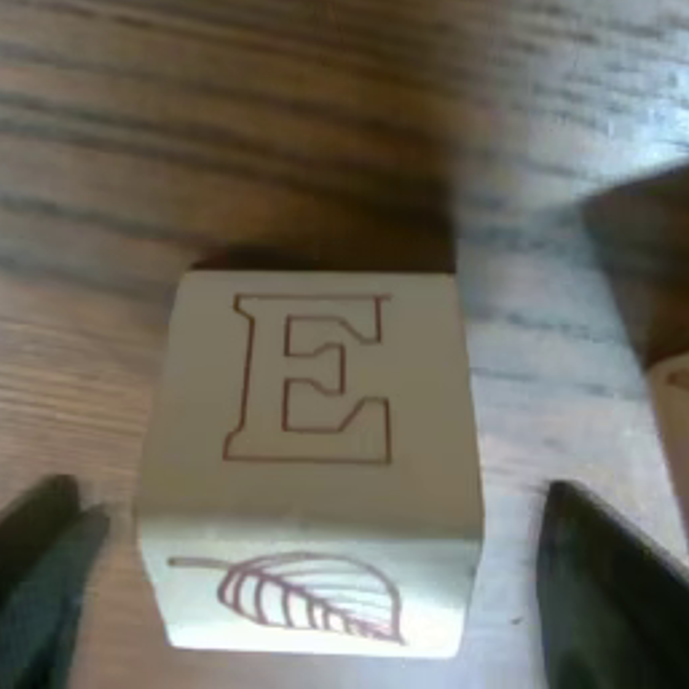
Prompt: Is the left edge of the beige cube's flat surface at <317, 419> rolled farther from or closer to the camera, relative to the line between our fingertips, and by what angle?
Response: Farther by 1 degree.

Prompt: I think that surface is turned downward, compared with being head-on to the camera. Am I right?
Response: No.

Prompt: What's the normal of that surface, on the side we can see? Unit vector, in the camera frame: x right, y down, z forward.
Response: [0.01, -0.59, -0.80]

